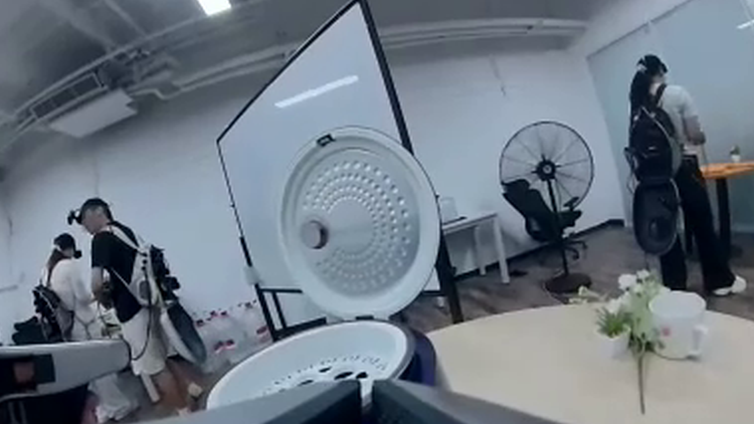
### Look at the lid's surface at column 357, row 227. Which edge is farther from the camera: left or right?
Left.

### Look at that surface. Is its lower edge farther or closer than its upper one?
Farther.

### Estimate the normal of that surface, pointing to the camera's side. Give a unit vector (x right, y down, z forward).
x=-0.46, y=0.07, z=-0.88

